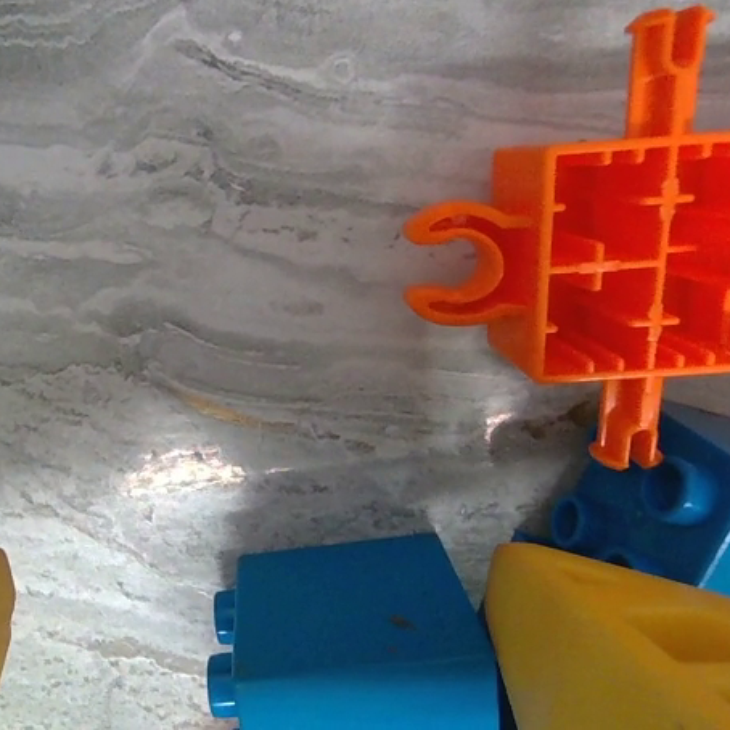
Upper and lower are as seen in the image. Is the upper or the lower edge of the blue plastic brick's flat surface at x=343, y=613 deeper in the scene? Upper.
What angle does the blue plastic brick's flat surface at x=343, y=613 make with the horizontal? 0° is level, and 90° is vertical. 88°.
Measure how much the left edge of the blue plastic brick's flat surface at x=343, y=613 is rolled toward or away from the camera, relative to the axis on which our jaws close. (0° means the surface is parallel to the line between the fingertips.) 8° away.
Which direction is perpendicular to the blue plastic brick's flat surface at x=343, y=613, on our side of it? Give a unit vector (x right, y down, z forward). (-0.09, -0.95, -0.30)
